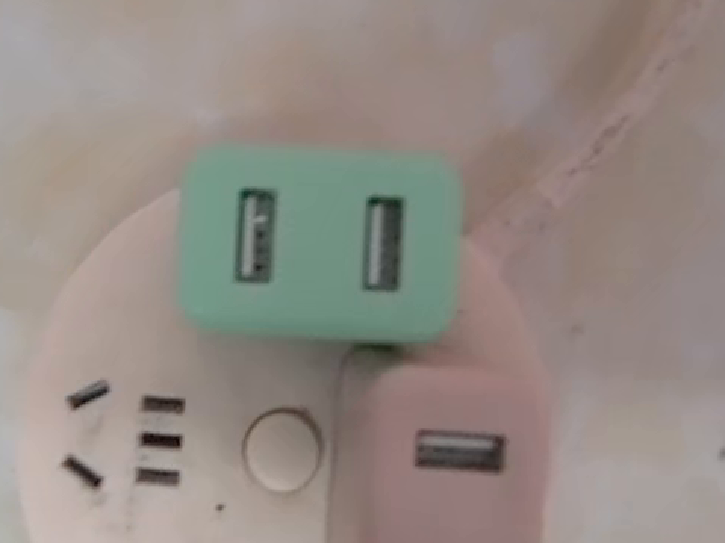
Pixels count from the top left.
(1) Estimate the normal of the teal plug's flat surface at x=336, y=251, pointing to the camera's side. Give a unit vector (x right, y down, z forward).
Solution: (0.14, -0.03, -0.99)
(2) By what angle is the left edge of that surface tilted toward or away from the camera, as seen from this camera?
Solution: 7° toward.
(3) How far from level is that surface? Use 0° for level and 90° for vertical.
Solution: 1°.
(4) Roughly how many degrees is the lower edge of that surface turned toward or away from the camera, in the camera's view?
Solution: 3° toward.
